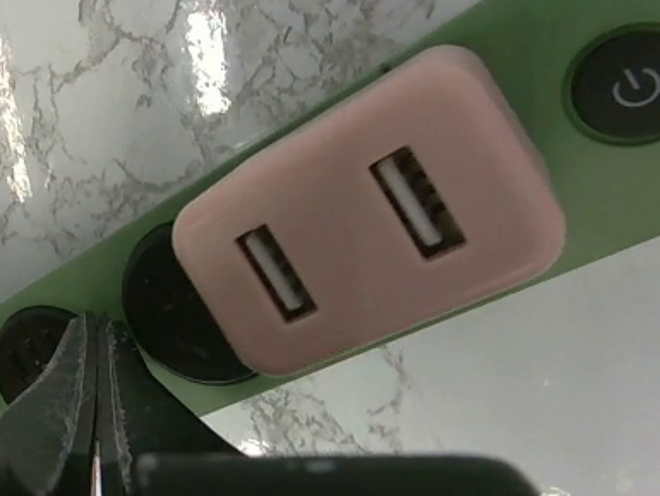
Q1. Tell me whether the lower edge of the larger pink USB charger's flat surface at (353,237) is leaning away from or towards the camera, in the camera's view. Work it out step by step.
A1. Normal (right, down, forward): x=-0.12, y=0.31, z=-0.94
Result: away from the camera

